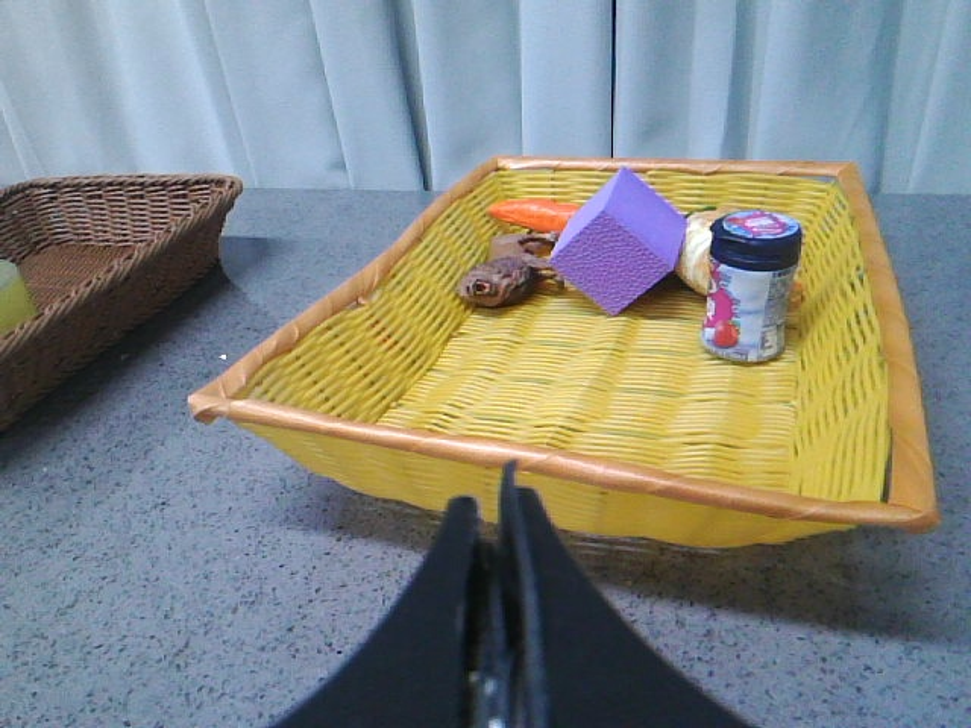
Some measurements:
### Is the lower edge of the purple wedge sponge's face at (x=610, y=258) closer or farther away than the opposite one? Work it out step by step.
Normal (right, down, forward): x=-0.29, y=0.66, z=-0.69
Result: farther away

